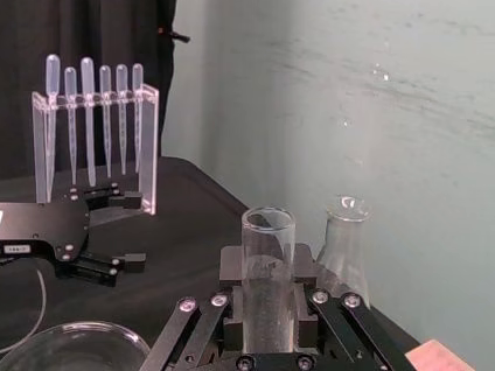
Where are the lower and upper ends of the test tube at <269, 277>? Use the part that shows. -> <271, 353> and <266, 208>
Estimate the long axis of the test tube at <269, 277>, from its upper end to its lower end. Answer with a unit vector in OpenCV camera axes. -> (0.03, 0.99, 0.13)
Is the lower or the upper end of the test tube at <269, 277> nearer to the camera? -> The upper end
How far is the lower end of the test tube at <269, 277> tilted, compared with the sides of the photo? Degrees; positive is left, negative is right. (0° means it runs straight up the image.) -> -2
